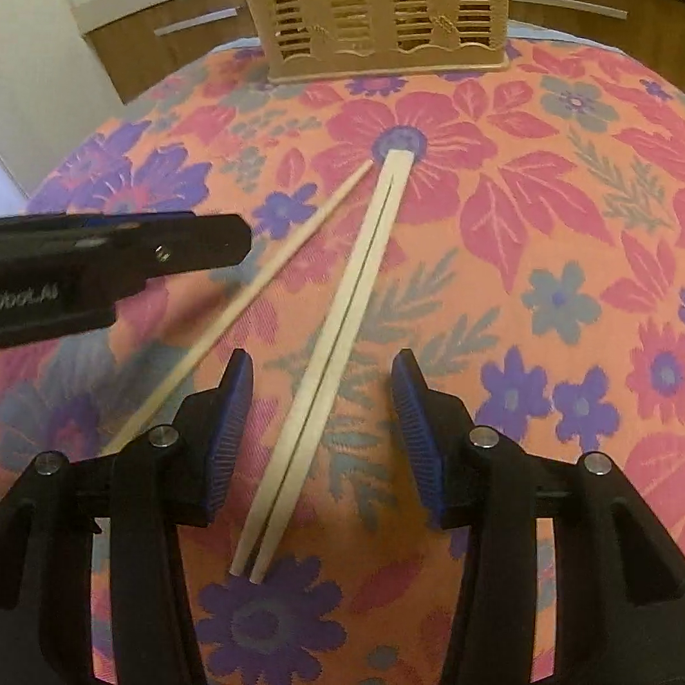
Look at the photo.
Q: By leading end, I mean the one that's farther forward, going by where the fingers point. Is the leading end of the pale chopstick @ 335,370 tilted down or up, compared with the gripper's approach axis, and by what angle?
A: 44 deg up.
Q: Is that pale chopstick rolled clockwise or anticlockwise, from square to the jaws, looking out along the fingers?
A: Clockwise.
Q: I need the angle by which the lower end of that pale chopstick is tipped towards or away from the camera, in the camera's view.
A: 23 deg towards.
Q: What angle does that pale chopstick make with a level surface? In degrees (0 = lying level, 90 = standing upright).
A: 1 deg.
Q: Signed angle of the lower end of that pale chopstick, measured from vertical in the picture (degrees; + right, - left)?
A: -20
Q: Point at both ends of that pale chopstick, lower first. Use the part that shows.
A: 252,582 and 409,151
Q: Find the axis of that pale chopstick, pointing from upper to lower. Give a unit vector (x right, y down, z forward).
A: x=-0.32, y=0.88, z=-0.35
